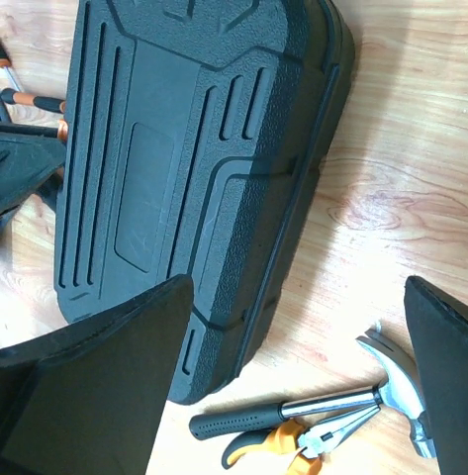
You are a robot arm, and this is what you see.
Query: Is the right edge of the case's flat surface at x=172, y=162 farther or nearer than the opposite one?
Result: Nearer
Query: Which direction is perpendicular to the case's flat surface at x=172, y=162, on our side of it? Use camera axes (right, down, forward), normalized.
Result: [-0.62, 0.17, -0.77]
